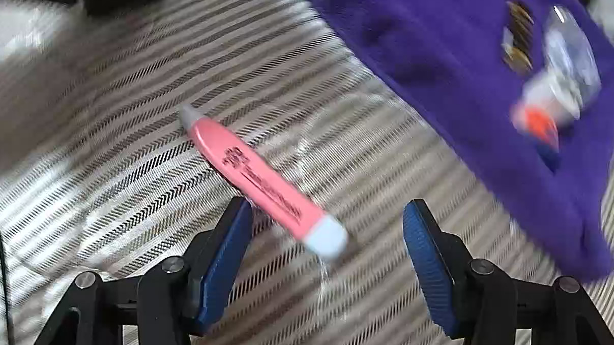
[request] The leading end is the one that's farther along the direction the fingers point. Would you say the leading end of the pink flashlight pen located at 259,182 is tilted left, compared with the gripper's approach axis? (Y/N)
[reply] Y
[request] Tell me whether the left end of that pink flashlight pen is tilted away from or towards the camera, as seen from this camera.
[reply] away
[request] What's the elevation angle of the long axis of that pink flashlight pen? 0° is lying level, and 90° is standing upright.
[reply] 4°
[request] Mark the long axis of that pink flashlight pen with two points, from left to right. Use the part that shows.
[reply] 181,107 and 343,251
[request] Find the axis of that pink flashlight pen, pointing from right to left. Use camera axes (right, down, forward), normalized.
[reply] (-0.76, -0.63, 0.13)
